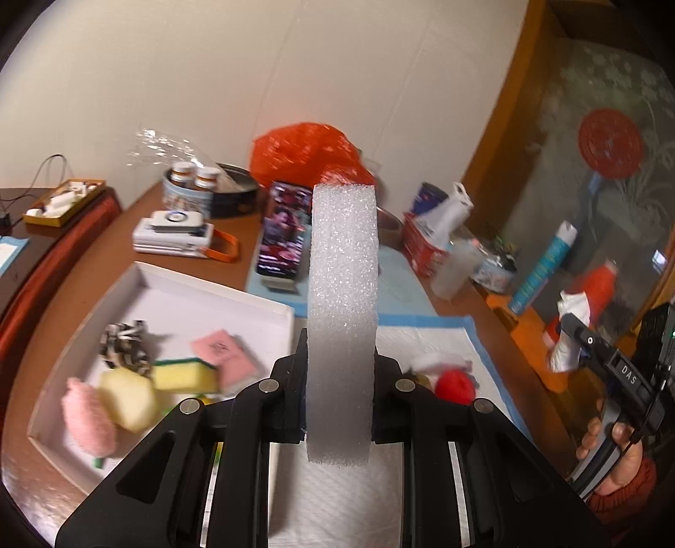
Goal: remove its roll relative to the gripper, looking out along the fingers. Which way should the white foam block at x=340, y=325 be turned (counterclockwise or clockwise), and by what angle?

turn it 1 deg counterclockwise

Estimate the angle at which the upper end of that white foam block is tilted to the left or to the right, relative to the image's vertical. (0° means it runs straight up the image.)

1 deg to the right

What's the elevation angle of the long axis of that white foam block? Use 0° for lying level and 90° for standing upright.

43 deg

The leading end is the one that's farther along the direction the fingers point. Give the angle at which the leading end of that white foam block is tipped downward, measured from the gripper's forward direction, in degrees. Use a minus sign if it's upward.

-66

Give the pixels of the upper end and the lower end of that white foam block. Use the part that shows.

x=342, y=184 and x=337, y=465

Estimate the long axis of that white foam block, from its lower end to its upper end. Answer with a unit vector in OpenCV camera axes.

x=0.01, y=-0.99, z=0.16

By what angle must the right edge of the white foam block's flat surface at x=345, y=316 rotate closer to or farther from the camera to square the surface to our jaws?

turn it 2 deg farther from the camera

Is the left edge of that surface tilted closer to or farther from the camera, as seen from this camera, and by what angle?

2 deg closer to the camera

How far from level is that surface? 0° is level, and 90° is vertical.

49 deg

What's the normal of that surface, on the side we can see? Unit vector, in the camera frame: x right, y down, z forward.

x=0.00, y=-0.17, z=-0.99

